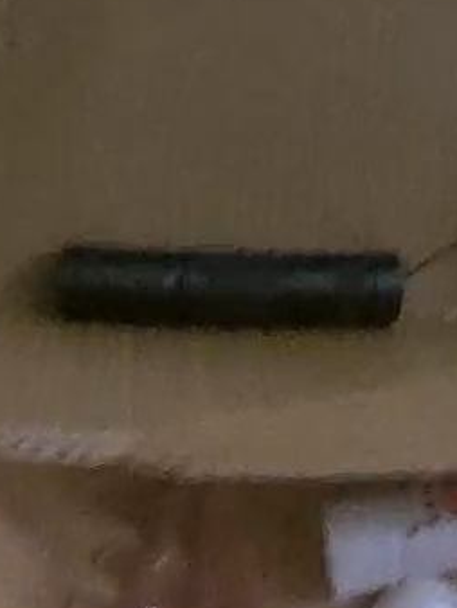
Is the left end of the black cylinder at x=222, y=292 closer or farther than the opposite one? closer
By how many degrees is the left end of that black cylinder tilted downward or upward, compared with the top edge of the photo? 1° up
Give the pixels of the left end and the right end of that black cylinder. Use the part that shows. x=33, y=283 and x=410, y=291
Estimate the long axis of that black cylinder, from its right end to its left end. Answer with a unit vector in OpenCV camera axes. [-0.99, -0.04, -0.15]
